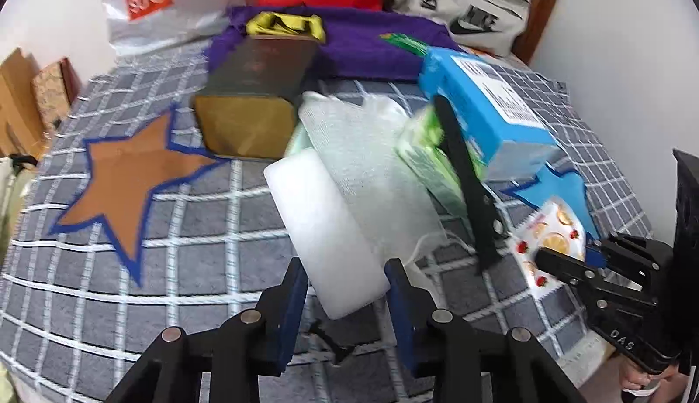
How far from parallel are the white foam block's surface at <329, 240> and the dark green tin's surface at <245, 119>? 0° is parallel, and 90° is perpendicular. 72 degrees.
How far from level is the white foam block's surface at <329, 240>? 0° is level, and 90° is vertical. 21 degrees.
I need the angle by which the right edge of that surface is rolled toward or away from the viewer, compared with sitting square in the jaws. Toward by 4 degrees.
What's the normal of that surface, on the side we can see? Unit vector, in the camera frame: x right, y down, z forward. x=-0.04, y=-0.28, z=-0.96
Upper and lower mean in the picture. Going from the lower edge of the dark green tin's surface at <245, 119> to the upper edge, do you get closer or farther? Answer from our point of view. Closer.
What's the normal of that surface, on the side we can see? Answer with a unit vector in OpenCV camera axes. x=-0.05, y=0.82, z=-0.56
